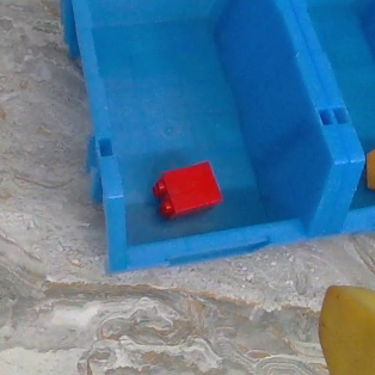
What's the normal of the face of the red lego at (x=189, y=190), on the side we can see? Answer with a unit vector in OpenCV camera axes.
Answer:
[0.21, -0.26, -0.94]
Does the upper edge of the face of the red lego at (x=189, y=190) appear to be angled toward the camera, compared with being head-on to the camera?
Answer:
No.
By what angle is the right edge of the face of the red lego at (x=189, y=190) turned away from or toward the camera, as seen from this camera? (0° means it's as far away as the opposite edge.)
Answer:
13 degrees away.
